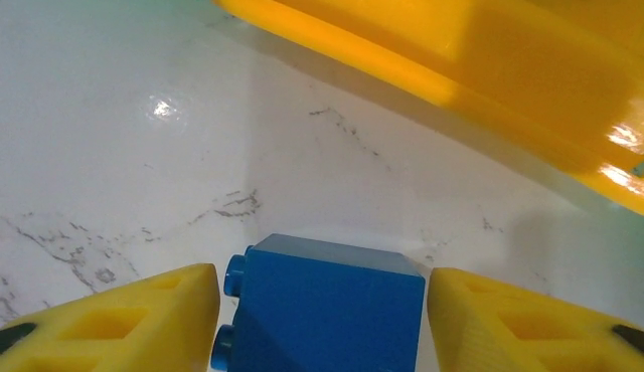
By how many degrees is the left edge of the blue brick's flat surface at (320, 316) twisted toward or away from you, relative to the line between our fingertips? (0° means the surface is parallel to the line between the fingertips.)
1° away
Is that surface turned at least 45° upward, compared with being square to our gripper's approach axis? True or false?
false
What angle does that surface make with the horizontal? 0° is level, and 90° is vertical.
1°
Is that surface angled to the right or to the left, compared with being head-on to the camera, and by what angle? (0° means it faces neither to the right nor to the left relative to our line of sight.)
2° left
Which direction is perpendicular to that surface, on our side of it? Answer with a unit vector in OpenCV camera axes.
(-0.02, -0.03, -1.00)
